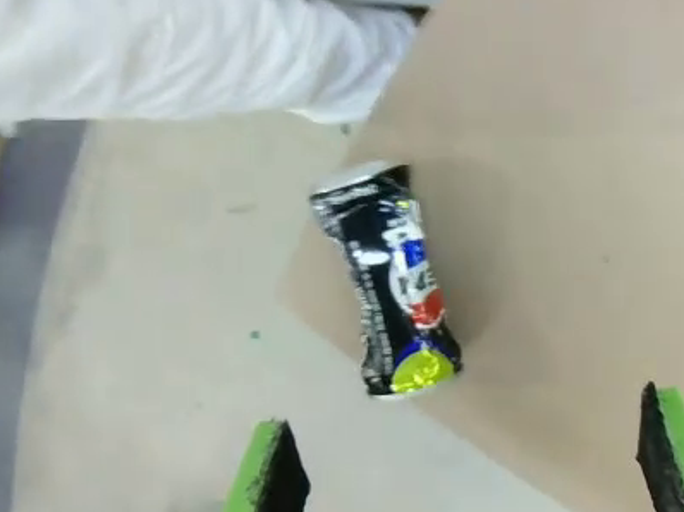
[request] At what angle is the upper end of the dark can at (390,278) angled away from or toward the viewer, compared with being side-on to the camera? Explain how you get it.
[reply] Ends: upper (358,166); lower (424,389)
Axis, lower to upper (right, down, forward): [-0.29, -0.96, -0.07]
Result: 8 degrees toward.
